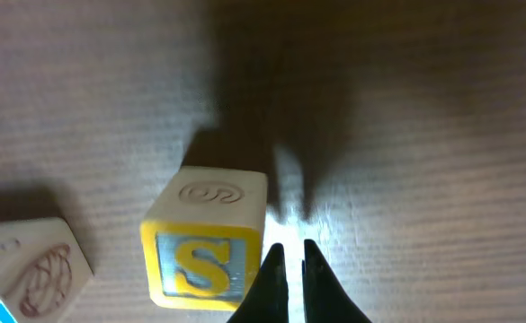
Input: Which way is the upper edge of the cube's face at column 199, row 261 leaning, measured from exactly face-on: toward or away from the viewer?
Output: Toward the viewer
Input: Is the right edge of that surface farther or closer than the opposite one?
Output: Closer
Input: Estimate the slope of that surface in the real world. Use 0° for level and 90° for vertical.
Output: 3°
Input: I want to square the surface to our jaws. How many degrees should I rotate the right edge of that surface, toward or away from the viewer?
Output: 0°
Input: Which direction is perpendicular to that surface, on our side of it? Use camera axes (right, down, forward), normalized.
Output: [-0.08, 0.36, -0.93]
